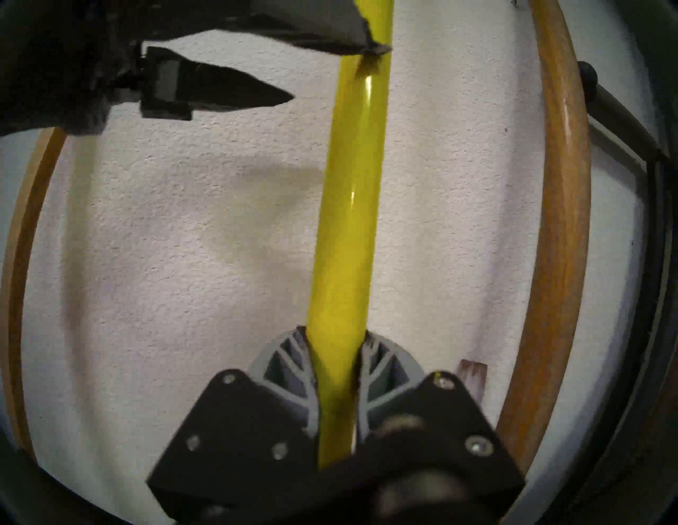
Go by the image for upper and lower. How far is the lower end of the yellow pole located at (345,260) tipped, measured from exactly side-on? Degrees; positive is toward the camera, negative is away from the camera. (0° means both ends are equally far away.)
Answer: 3
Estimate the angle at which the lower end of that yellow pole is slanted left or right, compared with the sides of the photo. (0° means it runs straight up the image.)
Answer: left by 5 deg
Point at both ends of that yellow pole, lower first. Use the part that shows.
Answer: (326,468) and (363,51)
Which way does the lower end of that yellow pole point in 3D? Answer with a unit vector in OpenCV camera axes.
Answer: (-0.09, 1.00, -0.02)
